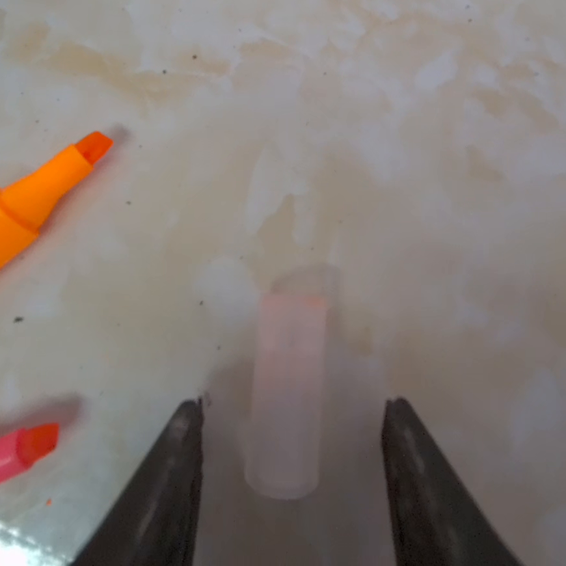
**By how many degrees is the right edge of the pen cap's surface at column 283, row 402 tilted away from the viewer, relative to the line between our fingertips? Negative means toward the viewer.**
1

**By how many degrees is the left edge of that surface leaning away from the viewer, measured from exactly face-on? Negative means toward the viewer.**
-1

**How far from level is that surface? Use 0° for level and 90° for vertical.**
0 degrees

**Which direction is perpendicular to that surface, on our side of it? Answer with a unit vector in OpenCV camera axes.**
(0.01, -0.05, -1.00)

